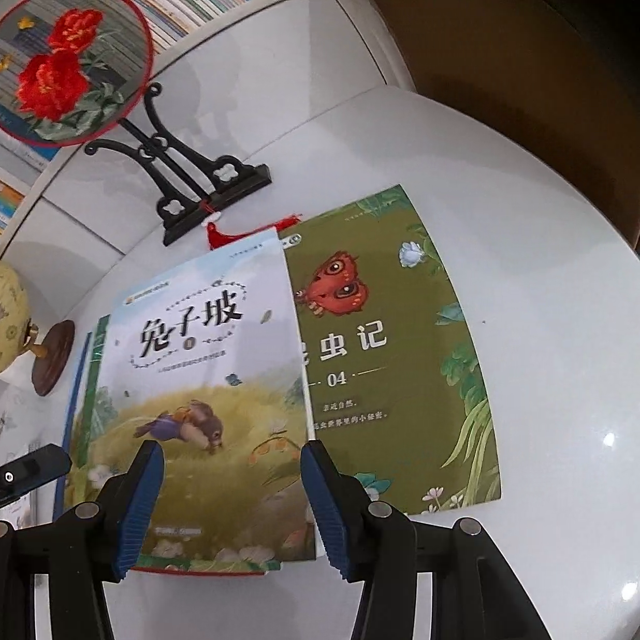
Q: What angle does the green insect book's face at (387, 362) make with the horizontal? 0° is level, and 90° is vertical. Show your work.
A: Normal (right, down, forward): [-0.39, -0.48, -0.79]
Up: [-0.37, -0.49, -0.79]
Result: 1 deg
